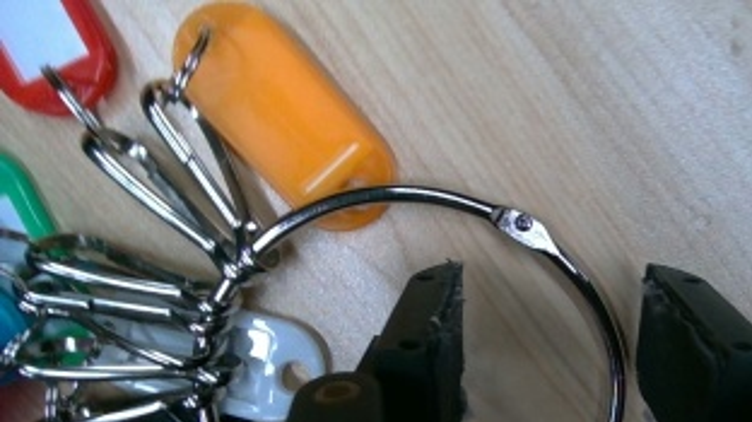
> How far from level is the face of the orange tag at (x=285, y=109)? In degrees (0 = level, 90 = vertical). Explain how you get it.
Normal (right, down, forward): x=-0.15, y=0.02, z=-0.99
Up: x=-0.22, y=0.06, z=-0.97
Result: 4°
